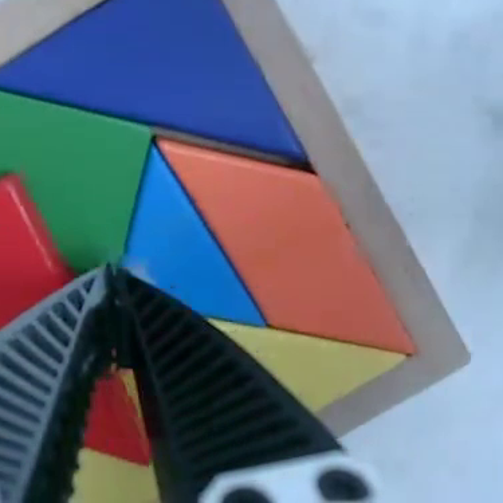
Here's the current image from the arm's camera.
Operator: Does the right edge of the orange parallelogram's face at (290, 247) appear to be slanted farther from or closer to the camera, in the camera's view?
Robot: Farther from the camera.
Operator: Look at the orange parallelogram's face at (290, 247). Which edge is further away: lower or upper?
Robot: The lower edge.
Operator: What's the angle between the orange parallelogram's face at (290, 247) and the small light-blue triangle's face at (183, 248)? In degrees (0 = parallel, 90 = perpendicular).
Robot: 2 degrees.
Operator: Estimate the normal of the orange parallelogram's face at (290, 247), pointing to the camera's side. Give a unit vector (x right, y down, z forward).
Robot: (0.23, 0.32, -0.92)
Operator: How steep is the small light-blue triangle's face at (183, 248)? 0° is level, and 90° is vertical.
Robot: 2 degrees.
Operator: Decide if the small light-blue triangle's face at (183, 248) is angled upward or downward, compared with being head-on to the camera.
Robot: Downward.
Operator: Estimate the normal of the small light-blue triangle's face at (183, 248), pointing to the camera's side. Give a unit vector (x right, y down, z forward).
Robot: (0.19, 0.33, -0.93)
